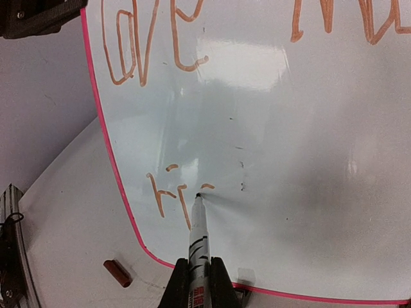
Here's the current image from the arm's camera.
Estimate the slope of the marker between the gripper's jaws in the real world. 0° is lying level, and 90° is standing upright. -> 29 deg
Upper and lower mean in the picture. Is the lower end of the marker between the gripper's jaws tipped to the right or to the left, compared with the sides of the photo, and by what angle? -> 1 deg to the right
